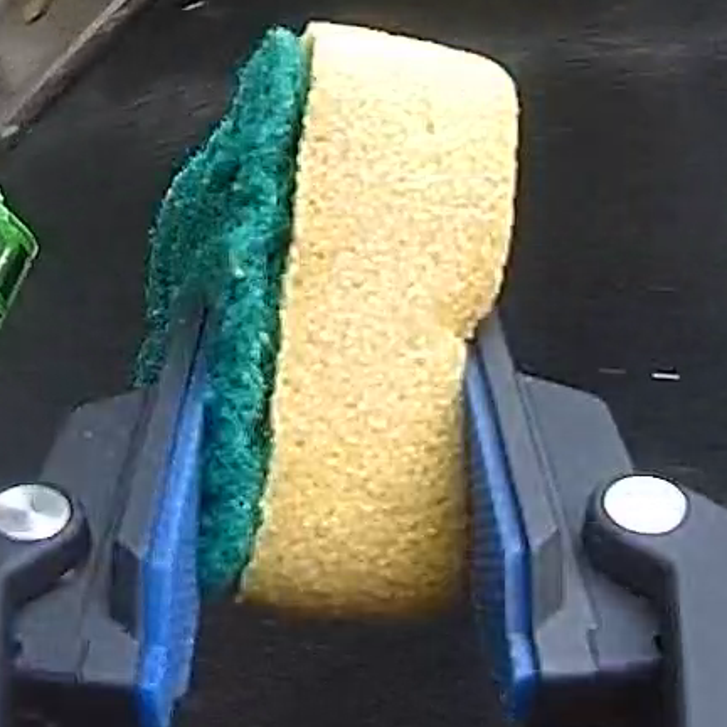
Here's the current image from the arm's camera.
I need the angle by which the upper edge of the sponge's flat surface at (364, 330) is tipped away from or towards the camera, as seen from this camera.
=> 10° away from the camera
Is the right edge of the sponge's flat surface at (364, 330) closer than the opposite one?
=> Nope
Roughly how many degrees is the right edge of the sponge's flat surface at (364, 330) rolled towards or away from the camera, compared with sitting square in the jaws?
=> 8° away from the camera
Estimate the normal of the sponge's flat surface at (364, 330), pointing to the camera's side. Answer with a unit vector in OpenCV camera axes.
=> x=0.16, y=-0.13, z=-0.98
